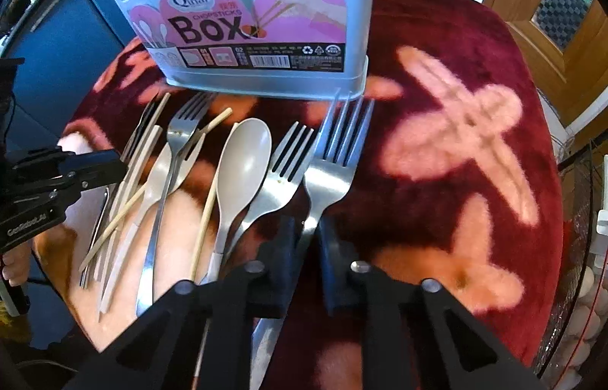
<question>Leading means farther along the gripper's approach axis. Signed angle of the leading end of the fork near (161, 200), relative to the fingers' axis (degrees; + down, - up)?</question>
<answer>-60</answer>
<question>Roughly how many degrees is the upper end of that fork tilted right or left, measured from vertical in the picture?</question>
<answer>Right by 14 degrees.</answer>
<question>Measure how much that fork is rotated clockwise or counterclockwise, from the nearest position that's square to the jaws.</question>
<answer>Clockwise by 14 degrees.</answer>
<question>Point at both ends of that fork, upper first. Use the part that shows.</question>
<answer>(201, 87) and (145, 318)</answer>
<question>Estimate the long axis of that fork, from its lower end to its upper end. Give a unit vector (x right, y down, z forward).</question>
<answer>(0.21, -0.97, 0.13)</answer>
